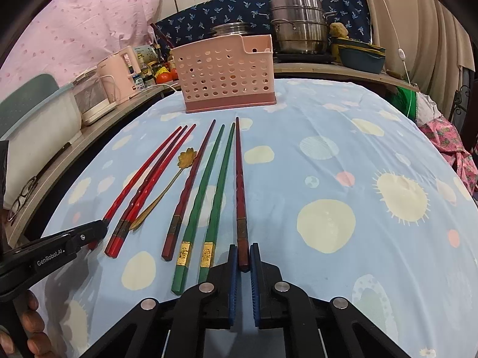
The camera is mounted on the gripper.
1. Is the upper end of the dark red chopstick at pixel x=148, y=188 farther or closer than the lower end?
farther
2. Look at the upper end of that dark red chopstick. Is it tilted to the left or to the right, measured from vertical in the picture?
right
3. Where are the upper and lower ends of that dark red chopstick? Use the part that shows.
x=195, y=124 and x=110, y=257
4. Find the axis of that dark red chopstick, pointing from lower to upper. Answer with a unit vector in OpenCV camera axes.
[0.18, -0.66, 0.73]
